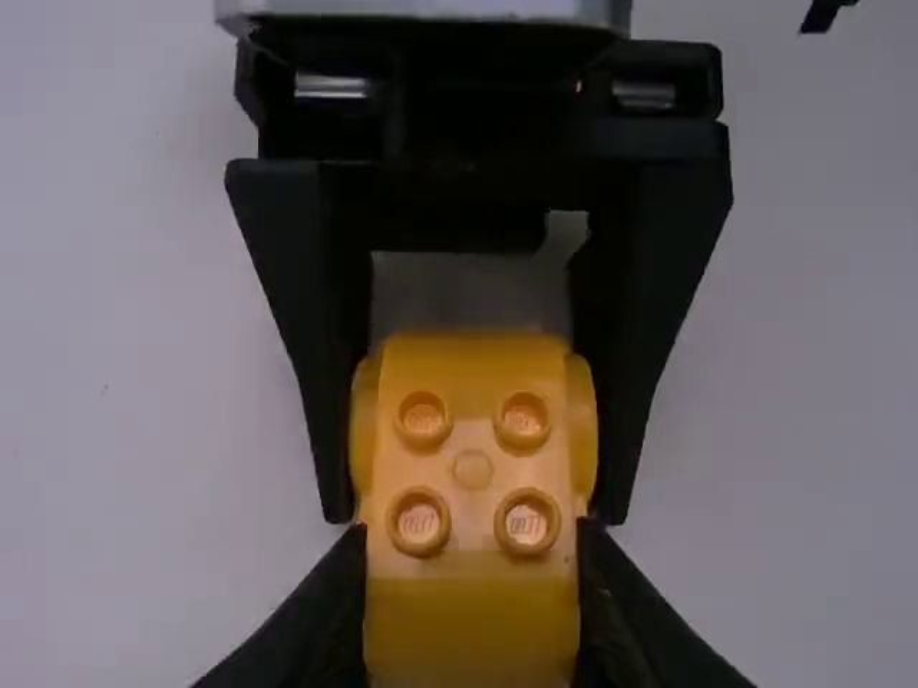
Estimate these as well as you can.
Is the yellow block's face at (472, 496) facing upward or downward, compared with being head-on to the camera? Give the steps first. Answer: Normal (right, down, forward): x=0.00, y=-0.49, z=-0.87
Result: Up.
